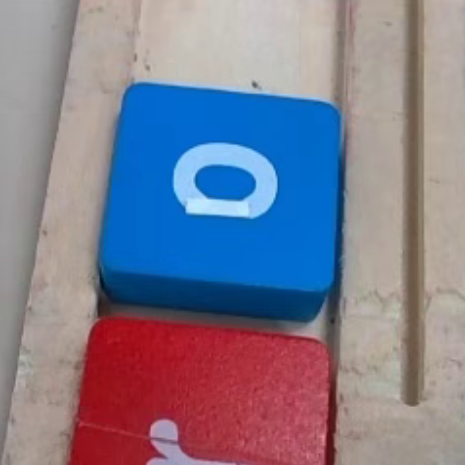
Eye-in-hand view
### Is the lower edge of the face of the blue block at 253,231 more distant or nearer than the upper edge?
nearer

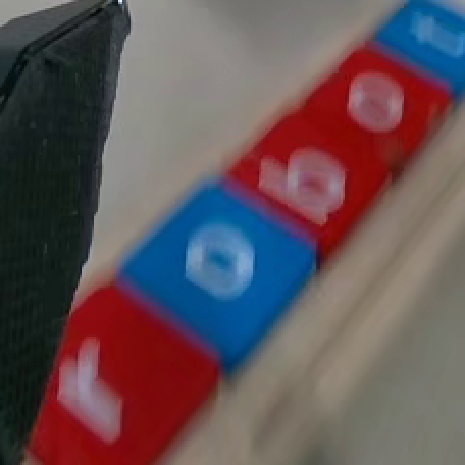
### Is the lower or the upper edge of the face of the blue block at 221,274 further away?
upper

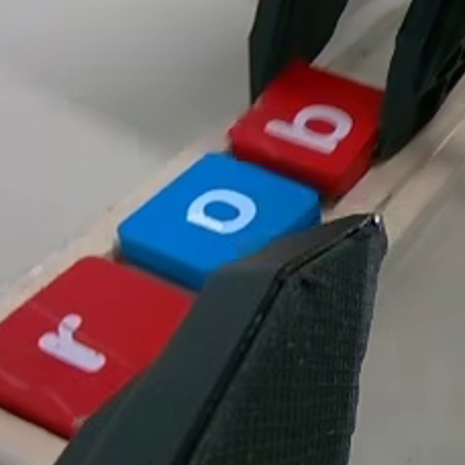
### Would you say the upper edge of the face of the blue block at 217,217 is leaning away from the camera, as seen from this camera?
yes

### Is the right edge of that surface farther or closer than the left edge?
closer

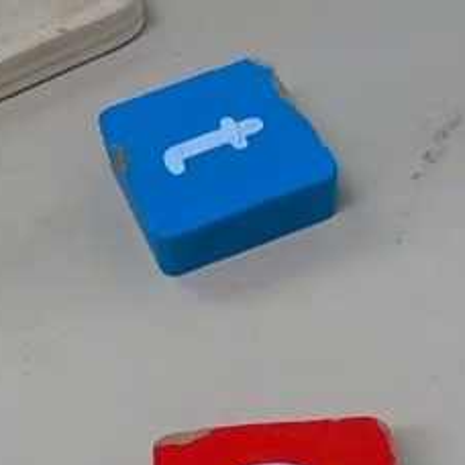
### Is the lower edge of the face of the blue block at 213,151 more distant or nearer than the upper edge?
nearer

